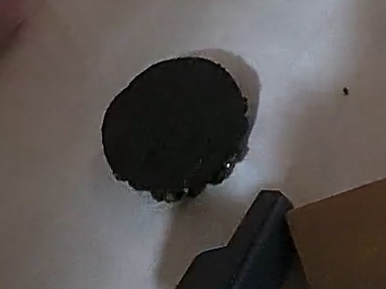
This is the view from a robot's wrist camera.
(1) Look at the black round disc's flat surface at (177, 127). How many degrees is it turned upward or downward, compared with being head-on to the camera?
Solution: 30° up
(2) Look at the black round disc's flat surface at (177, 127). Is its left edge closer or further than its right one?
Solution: further
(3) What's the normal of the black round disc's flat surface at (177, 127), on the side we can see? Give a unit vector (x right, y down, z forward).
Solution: x=-0.34, y=-0.44, z=-0.83
